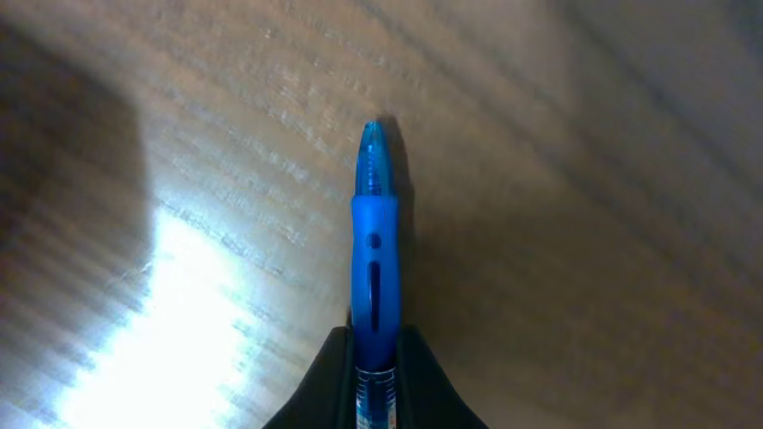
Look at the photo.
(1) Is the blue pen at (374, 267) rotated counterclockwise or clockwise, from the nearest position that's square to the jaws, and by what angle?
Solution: 1 degree CCW.
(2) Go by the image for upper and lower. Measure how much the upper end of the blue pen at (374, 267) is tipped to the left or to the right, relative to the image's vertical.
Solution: 1 degree left.
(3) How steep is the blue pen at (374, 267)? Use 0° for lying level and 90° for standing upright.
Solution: 9 degrees.
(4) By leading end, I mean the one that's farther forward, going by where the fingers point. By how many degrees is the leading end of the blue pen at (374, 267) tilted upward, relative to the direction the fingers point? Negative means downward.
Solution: 63
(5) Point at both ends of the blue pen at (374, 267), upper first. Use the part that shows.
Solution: (373, 122) and (377, 427)
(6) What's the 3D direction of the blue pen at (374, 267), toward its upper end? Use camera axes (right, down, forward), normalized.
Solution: [-0.01, -1.00, 0.03]
